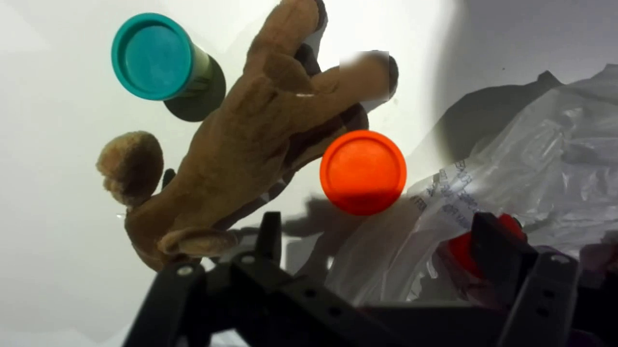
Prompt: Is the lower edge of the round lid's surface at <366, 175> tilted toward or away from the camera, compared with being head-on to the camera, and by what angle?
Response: 4° away from the camera.

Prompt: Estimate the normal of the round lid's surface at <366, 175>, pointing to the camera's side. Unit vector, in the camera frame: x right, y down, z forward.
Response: x=-0.12, y=0.06, z=-0.99

